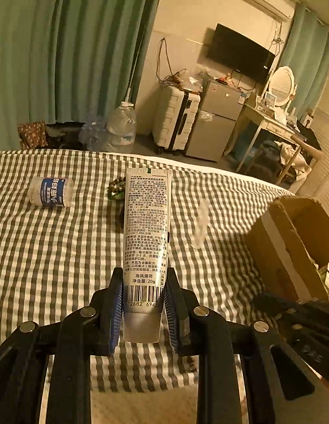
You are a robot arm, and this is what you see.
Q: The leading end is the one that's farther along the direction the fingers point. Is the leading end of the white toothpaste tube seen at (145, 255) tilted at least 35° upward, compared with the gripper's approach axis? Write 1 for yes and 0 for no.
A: 1
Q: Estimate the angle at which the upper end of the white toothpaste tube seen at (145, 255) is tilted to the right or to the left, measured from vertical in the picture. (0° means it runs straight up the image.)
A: Right by 4°.
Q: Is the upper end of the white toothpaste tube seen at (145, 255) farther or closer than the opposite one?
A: Farther.
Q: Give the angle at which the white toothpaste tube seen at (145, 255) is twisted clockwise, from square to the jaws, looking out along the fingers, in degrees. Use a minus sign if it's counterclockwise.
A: 4
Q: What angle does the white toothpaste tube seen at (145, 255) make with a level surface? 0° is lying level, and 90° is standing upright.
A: 22°.
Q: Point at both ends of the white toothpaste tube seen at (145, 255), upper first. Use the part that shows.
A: (151, 168) and (139, 342)
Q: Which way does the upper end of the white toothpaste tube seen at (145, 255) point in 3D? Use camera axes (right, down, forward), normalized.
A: (0.03, -0.94, 0.35)
